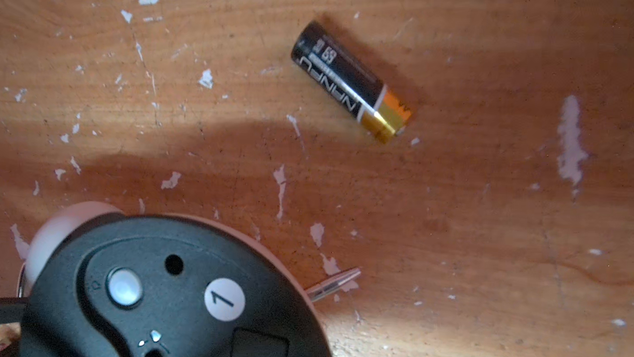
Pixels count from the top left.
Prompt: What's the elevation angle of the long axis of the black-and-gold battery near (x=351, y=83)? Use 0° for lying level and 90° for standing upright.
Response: 0 degrees

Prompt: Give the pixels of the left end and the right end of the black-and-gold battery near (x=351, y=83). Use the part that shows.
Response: (x=300, y=34) and (x=401, y=131)

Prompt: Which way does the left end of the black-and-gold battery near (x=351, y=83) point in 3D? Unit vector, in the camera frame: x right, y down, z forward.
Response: (-0.74, -0.68, 0.00)

